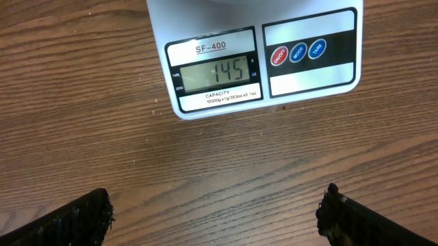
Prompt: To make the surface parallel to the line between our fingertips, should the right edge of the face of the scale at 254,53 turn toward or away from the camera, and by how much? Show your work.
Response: Normal (right, down, forward): x=0.00, y=0.33, z=-0.94
Line between the fingertips: x=1.00, y=0.01, z=0.00
Result: 0°

